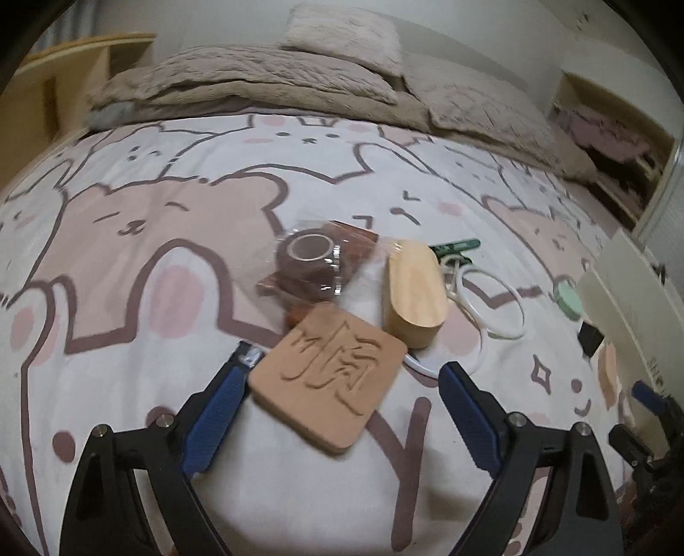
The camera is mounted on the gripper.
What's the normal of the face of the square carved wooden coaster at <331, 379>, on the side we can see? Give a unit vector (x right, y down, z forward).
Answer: (0.15, -0.73, -0.66)
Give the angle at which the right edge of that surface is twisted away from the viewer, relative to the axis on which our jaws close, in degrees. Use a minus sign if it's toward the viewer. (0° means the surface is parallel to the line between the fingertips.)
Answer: 7
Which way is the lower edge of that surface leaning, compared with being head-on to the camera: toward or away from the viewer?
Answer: toward
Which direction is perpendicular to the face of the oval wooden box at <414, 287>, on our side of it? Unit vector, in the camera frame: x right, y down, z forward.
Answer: (0.12, -0.69, -0.71)
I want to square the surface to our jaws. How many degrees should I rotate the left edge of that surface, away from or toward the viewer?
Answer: turn it 6° away from the viewer
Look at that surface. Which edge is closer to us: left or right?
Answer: left
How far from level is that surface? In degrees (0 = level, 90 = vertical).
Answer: 3°
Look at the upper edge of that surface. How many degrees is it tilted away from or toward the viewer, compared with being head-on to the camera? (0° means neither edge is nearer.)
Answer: 45° away
